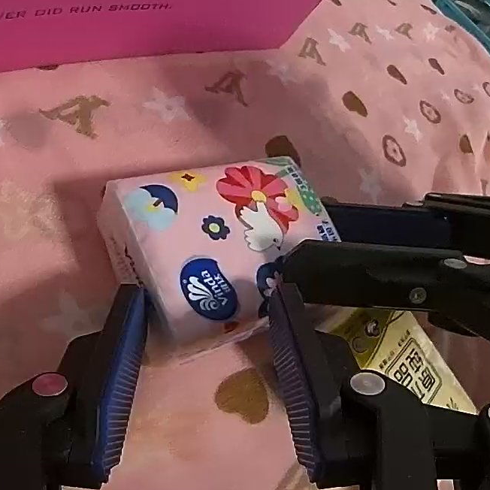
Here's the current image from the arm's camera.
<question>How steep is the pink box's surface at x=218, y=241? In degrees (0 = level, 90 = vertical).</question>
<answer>2°.</answer>
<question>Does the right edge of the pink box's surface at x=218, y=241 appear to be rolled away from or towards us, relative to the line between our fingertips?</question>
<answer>Away.</answer>
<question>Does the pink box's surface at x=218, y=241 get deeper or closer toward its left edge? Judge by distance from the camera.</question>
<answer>Closer.</answer>
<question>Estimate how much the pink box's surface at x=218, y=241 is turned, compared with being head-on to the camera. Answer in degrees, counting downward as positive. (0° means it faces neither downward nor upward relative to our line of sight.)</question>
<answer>-29</answer>
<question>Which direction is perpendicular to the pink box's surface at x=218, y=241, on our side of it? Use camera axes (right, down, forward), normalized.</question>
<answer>(0.42, -0.44, -0.79)</answer>
